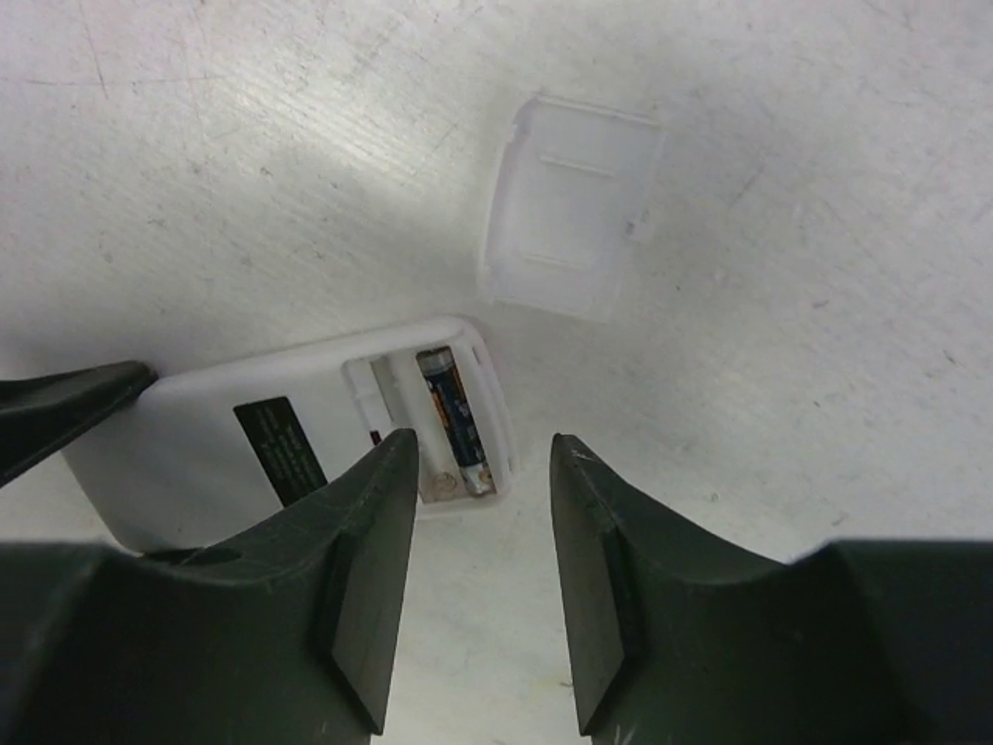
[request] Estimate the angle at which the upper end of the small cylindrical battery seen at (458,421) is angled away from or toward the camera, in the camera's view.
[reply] 27° toward the camera.
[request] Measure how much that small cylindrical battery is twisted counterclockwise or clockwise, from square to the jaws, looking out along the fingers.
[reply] 18° counterclockwise.
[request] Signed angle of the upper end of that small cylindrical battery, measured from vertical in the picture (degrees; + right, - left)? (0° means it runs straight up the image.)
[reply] -19
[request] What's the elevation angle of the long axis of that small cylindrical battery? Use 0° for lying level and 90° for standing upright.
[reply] 3°.
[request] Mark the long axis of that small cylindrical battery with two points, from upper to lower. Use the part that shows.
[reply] (432,348) and (483,495)
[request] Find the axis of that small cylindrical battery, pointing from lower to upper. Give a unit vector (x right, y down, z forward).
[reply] x=-0.27, y=-0.88, z=-0.39
